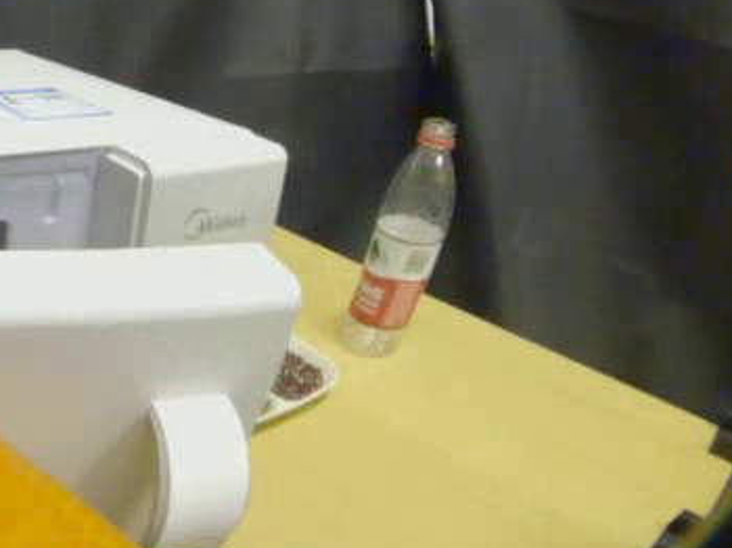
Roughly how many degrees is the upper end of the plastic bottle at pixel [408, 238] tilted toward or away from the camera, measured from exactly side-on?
17 degrees toward
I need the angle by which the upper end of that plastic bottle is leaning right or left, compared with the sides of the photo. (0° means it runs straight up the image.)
18 degrees right
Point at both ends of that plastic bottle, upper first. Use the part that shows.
[440, 118] and [362, 354]
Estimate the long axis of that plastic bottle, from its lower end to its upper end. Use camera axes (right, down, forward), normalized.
[0.28, -0.90, -0.34]
